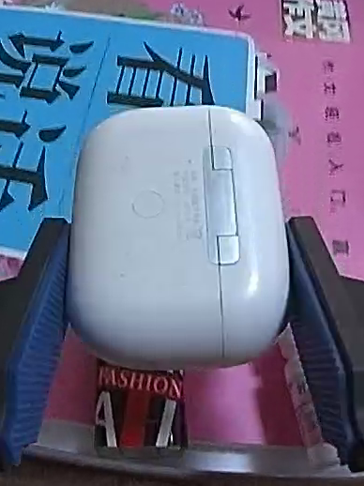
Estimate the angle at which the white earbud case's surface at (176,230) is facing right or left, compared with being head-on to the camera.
3° left

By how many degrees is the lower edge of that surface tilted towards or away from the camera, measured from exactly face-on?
27° towards the camera

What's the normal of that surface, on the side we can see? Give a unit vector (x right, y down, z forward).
x=-0.03, y=-0.44, z=-0.90

